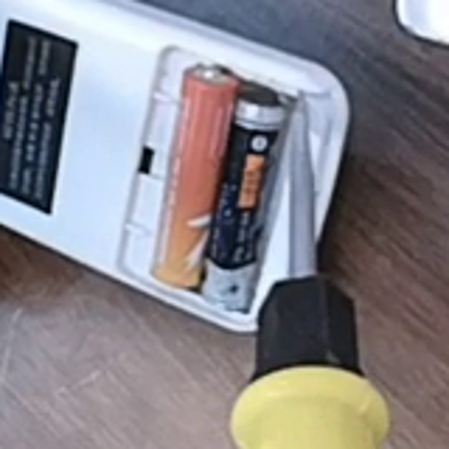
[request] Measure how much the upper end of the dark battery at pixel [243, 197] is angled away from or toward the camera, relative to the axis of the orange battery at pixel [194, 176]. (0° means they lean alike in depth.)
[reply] 1 degree away from the camera
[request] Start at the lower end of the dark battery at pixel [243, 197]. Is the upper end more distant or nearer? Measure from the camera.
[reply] nearer
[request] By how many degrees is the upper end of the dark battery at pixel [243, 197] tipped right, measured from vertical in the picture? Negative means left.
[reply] 10
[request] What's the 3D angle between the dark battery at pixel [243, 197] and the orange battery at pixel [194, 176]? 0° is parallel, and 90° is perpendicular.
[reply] 2 degrees
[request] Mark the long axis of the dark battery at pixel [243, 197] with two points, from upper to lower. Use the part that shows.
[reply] [263, 86] and [223, 309]
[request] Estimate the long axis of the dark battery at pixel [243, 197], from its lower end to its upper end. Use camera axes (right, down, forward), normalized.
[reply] x=0.15, y=-0.89, z=-0.42
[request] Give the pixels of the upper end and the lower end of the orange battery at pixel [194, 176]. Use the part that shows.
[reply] [215, 65] and [174, 287]
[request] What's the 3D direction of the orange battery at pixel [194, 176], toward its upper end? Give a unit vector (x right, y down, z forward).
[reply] x=0.18, y=-0.88, z=-0.44
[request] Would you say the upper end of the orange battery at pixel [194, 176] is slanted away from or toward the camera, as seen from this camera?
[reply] toward the camera
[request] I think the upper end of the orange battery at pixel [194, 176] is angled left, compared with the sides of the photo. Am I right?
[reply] no
